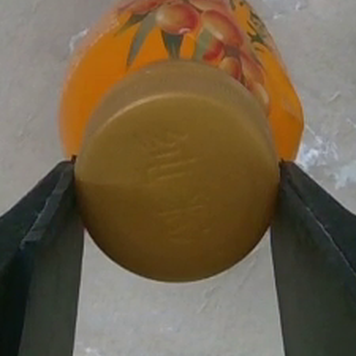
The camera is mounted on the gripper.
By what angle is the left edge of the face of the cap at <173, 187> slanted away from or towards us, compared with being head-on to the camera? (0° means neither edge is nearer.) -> Away from us by 1 degree.
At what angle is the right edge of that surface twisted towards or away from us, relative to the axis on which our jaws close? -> Towards us by 1 degree.
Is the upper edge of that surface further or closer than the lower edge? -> Closer.
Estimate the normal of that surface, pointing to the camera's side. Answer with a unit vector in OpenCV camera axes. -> [-0.01, 0.33, -0.95]
